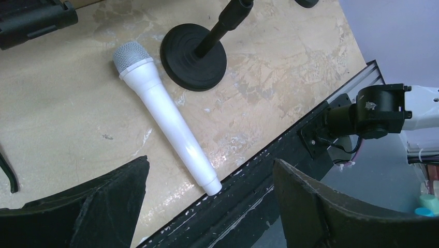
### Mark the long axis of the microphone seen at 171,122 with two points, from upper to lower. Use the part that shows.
123,44 and 214,194

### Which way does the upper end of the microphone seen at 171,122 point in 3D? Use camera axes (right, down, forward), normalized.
(-0.48, -0.86, -0.19)

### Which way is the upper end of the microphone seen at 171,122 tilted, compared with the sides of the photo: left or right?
Left.

